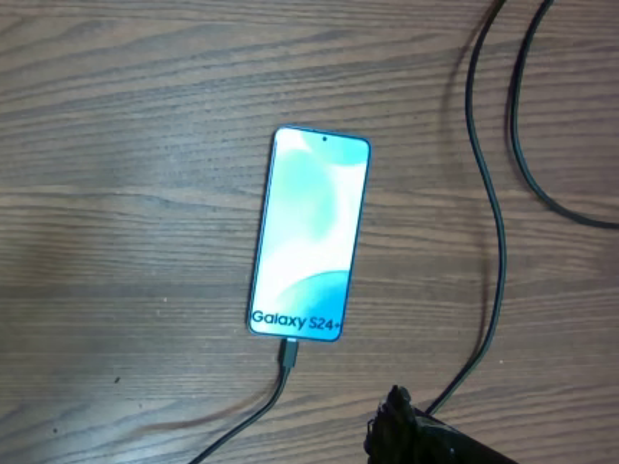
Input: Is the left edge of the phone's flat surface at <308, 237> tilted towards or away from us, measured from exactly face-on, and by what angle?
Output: towards us by 22°
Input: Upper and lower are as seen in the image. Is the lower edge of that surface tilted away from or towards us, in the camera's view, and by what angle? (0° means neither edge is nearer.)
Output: away from us by 3°
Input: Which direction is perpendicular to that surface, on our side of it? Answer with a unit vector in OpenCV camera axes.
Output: (0.37, 0.04, -0.93)
